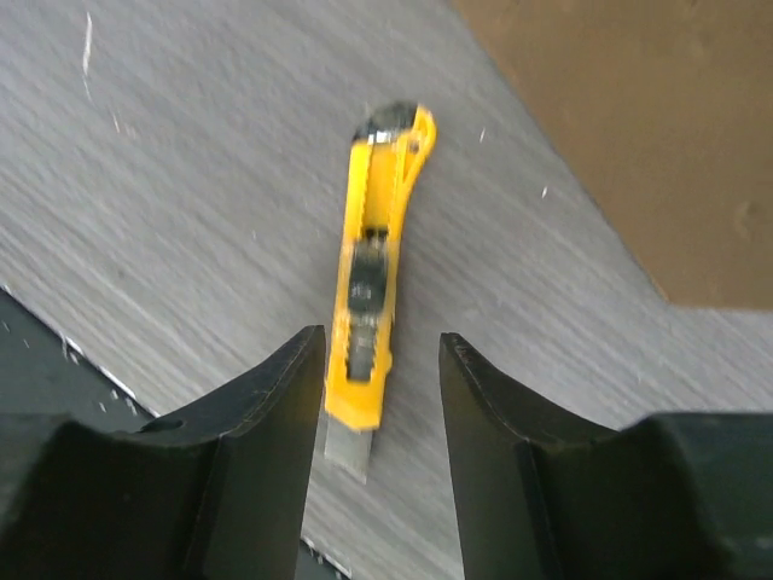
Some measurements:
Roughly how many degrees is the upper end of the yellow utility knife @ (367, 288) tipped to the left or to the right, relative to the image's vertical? 7° to the right
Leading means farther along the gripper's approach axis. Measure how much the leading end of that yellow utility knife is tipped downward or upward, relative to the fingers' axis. 38° upward
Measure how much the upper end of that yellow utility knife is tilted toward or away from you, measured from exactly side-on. 2° away from me
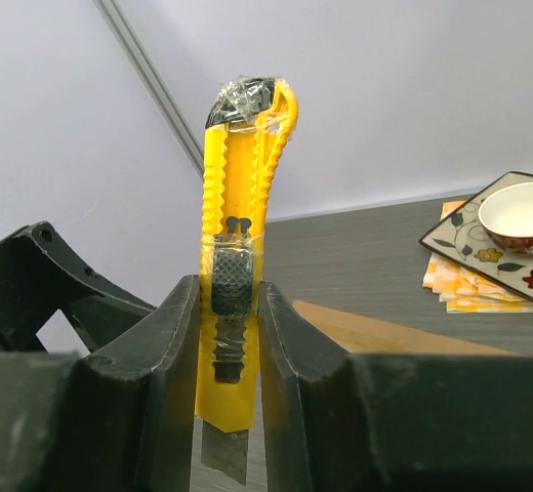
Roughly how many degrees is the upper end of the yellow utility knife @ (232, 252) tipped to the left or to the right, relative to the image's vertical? 3° to the right
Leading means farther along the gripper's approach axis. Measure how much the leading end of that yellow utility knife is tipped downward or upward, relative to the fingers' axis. 43° upward
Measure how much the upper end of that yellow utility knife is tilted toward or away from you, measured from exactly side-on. 5° toward me
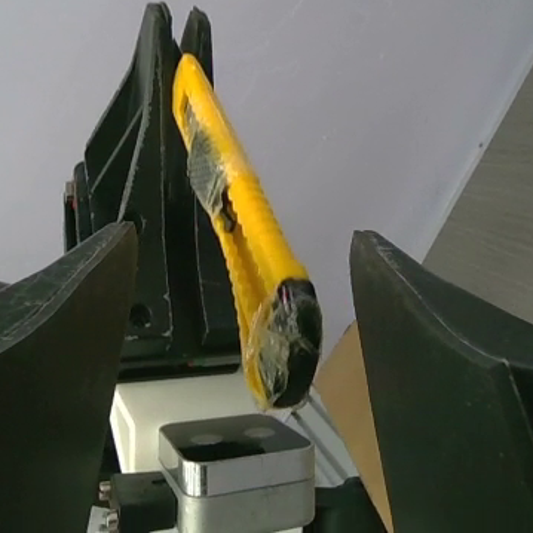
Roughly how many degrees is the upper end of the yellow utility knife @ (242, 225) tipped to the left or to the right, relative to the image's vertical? 21° to the left
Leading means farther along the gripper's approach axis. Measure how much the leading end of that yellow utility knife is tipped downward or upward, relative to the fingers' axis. 2° downward
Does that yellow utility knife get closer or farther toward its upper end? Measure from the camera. farther
